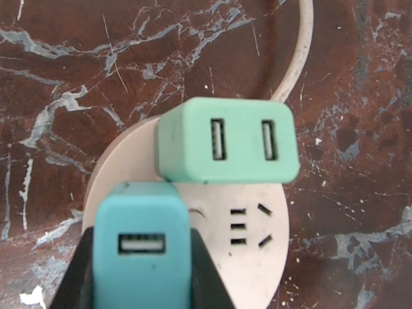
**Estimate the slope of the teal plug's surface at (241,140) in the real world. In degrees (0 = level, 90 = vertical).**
3°.

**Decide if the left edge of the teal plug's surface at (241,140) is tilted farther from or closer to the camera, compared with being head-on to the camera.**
Closer.

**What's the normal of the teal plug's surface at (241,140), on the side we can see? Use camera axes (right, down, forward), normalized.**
x=0.38, y=0.02, z=-0.92

